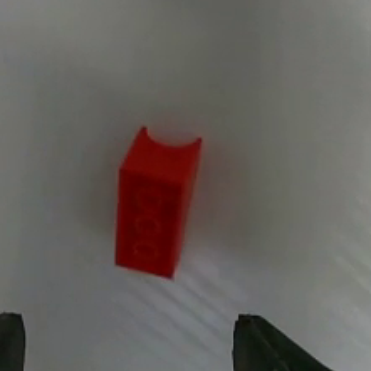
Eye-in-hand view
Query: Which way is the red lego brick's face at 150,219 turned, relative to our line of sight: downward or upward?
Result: downward
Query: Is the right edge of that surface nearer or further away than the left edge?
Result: nearer
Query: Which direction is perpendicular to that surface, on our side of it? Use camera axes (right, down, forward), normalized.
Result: x=-0.26, y=0.52, z=-0.82
